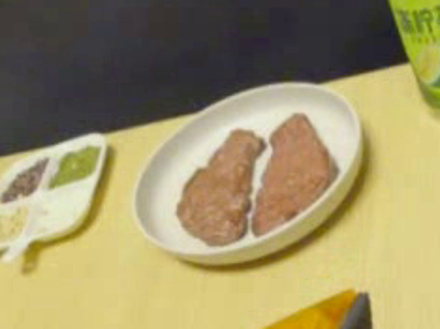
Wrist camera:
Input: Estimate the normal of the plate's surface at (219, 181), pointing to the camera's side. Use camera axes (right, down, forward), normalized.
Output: (-0.47, -0.69, -0.55)
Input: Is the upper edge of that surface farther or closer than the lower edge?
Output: farther
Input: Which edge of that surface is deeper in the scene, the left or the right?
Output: left
